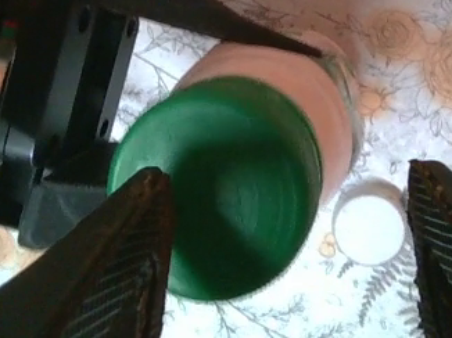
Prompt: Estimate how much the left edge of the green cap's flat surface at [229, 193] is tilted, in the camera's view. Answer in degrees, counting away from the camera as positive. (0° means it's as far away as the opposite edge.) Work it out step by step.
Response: Normal (right, down, forward): x=-0.16, y=0.22, z=-0.96
Result: 9

